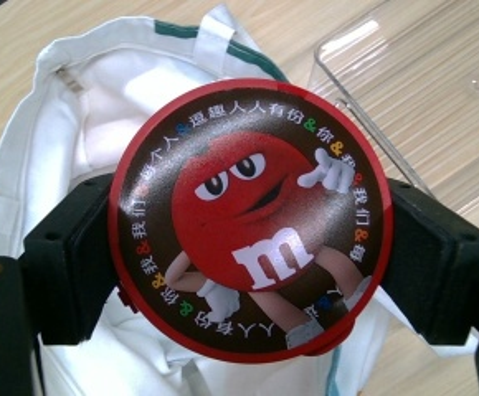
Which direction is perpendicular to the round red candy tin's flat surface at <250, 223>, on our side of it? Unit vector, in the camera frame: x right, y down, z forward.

[0.03, -0.03, -1.00]

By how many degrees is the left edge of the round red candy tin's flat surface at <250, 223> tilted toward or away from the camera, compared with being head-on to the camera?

Toward the camera by 4°.

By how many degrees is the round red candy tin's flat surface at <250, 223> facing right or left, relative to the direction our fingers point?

Left by 1°.

